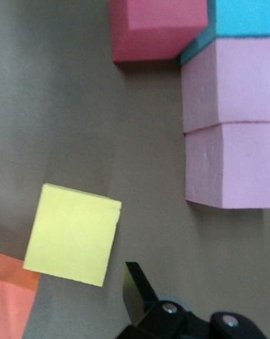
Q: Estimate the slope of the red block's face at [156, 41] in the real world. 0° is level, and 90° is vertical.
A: 88 degrees.
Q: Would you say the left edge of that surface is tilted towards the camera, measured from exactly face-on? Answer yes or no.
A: Yes.
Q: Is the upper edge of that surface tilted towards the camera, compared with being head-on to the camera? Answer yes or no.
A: Yes.
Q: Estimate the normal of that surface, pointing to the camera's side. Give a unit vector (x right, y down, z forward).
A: (0.09, 1.00, -0.02)
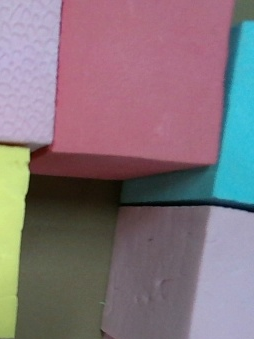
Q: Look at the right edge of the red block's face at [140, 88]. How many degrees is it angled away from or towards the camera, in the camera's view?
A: 33 degrees away.
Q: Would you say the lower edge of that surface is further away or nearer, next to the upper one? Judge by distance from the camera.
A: Nearer.
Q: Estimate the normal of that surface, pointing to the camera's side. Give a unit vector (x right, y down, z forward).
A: (0.52, -0.08, -0.85)
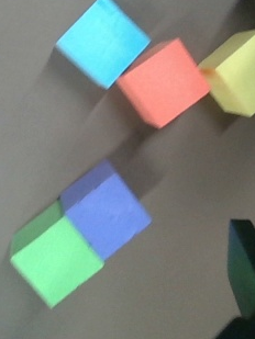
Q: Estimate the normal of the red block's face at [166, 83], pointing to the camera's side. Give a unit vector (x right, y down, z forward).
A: (0.20, 0.22, -0.95)
